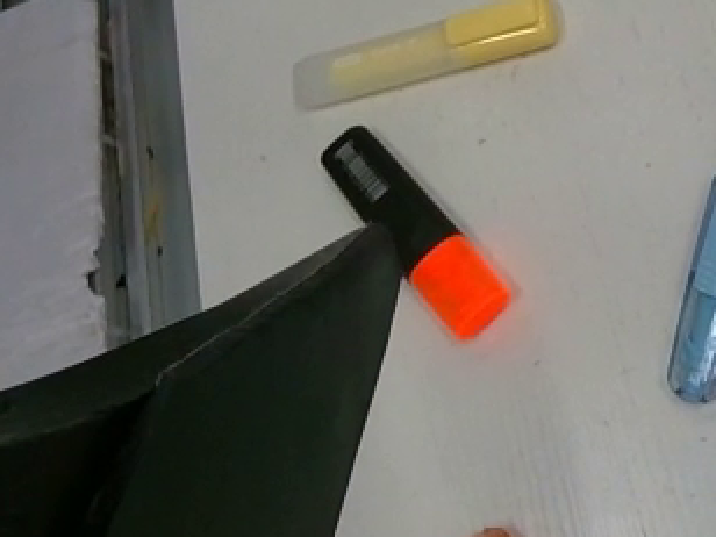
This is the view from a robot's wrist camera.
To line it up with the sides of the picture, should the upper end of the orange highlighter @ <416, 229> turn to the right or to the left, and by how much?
turn it 39 degrees to the right
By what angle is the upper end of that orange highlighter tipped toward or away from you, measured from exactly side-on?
32 degrees away from me
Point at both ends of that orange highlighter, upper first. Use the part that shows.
<340, 136> and <492, 321>
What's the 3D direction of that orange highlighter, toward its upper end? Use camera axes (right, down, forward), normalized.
[-0.51, -0.69, 0.52]
